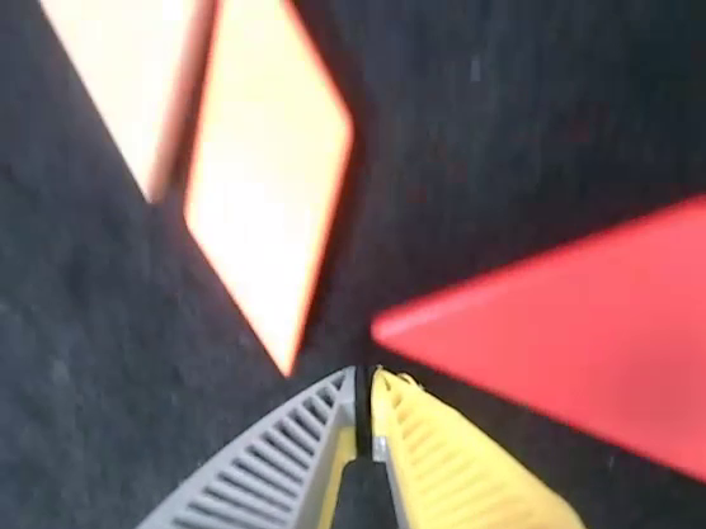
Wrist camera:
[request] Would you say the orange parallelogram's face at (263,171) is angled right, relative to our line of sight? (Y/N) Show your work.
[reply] Normal (right, down, forward): x=-0.12, y=0.24, z=-0.96
Result: N
